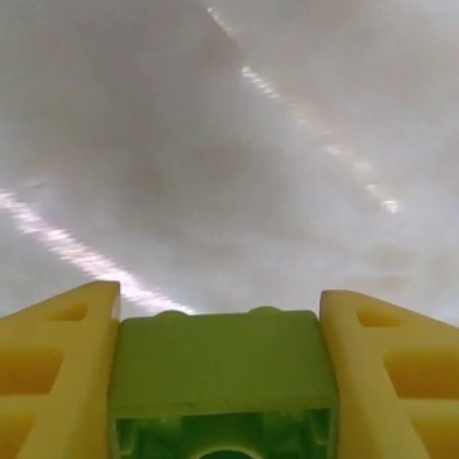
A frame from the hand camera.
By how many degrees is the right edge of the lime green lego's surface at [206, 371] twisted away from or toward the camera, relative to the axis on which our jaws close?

toward by 1 deg

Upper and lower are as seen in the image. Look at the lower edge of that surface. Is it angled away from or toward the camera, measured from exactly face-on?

toward

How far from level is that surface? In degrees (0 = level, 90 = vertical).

85 deg

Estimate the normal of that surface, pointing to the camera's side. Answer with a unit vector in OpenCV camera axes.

[-0.01, -0.80, -0.60]

